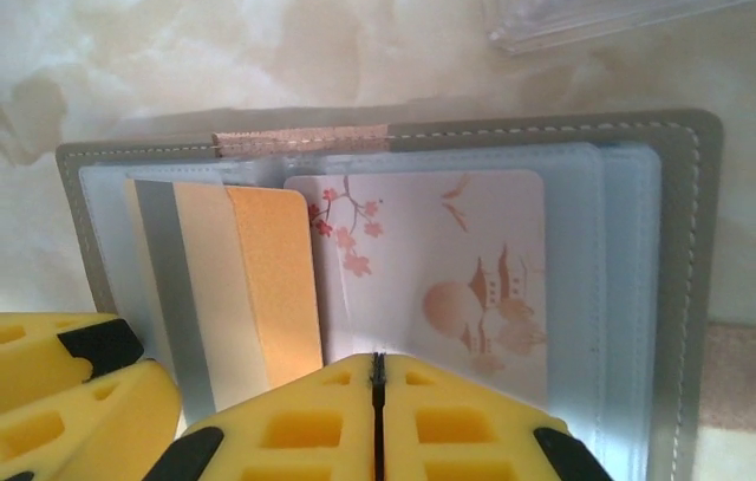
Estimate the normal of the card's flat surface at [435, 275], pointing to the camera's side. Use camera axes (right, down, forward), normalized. (-0.37, 0.31, -0.88)
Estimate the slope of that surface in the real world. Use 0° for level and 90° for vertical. 1 deg
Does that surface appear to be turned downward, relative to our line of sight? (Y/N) Y
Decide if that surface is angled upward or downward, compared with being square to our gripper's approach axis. Upward
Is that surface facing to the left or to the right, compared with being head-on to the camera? To the left
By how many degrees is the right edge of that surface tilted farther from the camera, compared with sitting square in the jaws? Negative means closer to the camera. -22
